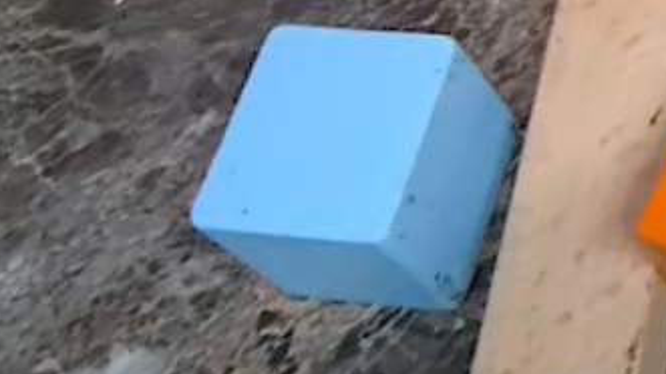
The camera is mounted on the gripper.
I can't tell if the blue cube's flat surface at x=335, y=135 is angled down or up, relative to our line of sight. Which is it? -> Up
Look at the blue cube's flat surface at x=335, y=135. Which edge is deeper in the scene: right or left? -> The left edge
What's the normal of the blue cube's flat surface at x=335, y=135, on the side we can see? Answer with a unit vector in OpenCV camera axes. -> [-0.42, -0.37, -0.83]
